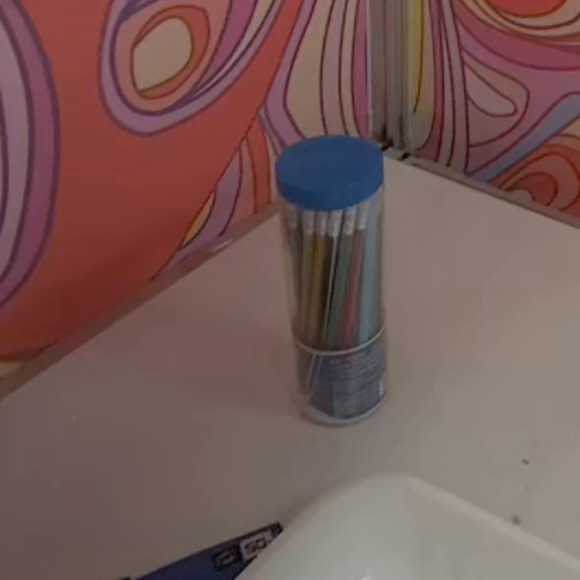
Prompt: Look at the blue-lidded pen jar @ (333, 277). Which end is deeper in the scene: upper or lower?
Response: the lower end

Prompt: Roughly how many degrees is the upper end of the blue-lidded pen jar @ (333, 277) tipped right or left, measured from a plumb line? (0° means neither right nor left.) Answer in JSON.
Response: {"direction": "right", "degrees": 1}

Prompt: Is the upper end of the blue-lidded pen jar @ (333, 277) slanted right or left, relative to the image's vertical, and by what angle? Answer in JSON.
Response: {"direction": "left", "degrees": 3}

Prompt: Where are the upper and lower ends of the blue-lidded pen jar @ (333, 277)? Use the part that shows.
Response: (326, 136) and (340, 424)

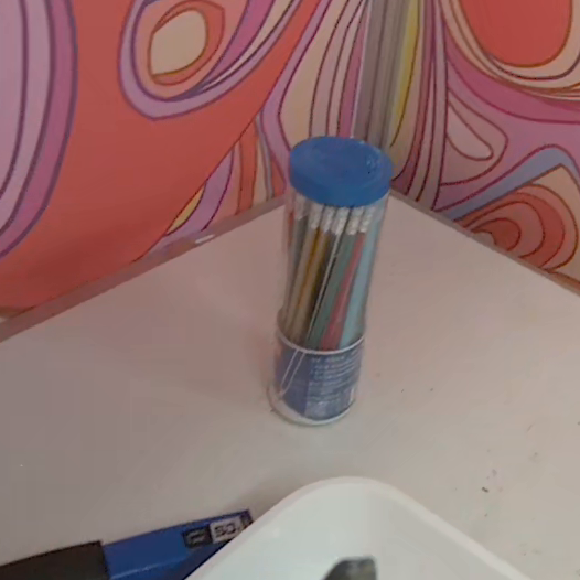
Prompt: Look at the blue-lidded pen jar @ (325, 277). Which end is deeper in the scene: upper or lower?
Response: the lower end

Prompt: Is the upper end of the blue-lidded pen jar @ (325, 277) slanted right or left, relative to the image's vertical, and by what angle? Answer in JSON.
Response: {"direction": "right", "degrees": 8}

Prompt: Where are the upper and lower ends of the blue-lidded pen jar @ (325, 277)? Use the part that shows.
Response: (345, 138) and (305, 423)

